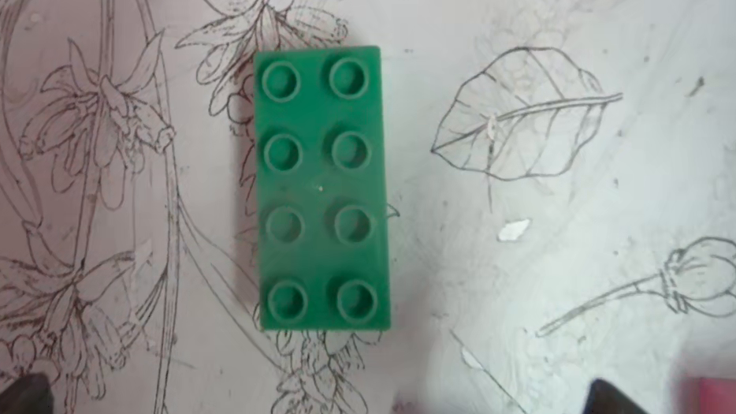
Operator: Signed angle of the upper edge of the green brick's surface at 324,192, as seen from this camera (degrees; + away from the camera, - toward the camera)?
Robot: -6
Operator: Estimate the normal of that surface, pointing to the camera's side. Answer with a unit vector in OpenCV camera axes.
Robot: [0.02, 0.12, -0.99]
